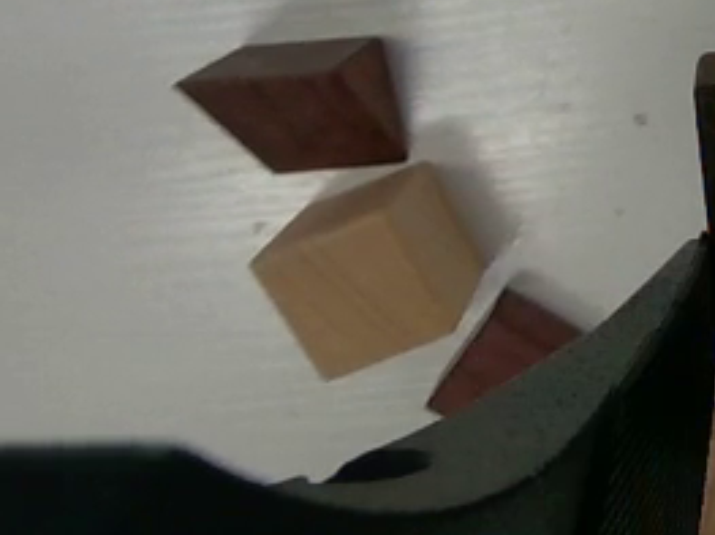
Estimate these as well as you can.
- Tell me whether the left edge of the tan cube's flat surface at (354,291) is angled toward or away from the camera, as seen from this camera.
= away
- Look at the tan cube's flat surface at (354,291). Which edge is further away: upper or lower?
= lower
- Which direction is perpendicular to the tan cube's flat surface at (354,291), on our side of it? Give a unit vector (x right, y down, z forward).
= [-0.28, 0.39, -0.88]
